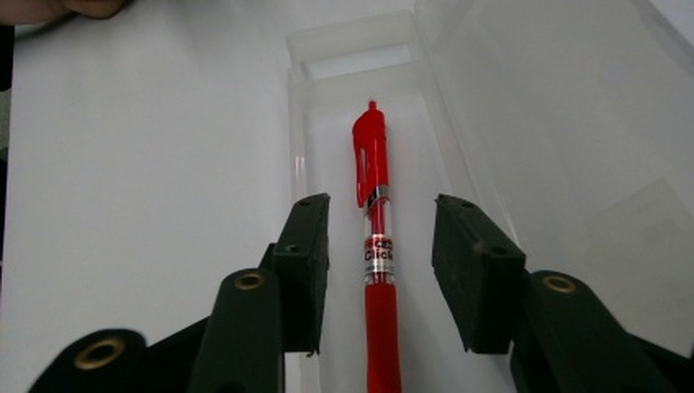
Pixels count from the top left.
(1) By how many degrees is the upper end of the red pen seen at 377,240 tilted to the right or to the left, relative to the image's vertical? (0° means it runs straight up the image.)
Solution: 4 deg left
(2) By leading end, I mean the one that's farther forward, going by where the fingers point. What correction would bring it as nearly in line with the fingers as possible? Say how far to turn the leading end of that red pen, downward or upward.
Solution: turn it 42 deg down
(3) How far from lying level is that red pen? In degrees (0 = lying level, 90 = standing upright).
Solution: 0 deg
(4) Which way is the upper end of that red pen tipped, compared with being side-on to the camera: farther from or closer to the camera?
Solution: farther
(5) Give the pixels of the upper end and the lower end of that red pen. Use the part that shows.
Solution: 367,102 and 387,392
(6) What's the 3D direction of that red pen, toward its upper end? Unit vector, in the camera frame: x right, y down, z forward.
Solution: [-0.02, -0.87, 0.50]
